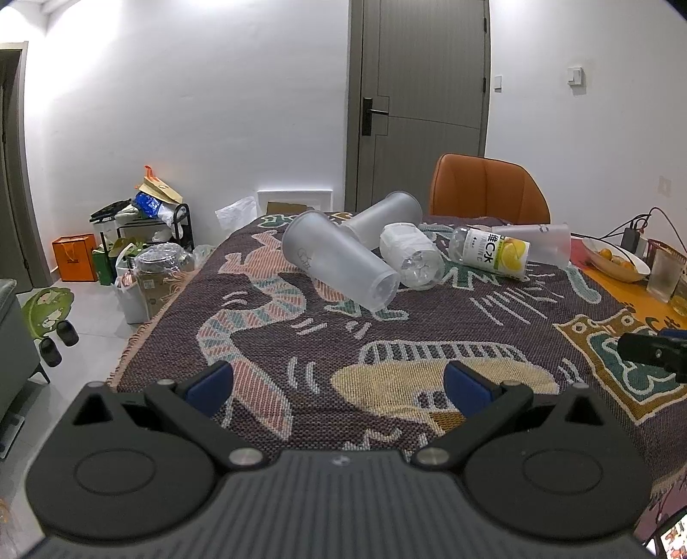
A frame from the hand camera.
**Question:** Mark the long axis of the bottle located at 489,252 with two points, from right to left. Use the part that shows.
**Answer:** 527,264 and 449,241

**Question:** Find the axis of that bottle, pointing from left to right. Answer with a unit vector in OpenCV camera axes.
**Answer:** (0.80, 0.29, -0.52)

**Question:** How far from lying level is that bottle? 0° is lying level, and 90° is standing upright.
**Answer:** 1°.

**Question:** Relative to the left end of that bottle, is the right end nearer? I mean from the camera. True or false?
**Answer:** True.

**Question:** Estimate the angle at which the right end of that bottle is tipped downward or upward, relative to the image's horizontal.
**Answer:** 17° down.

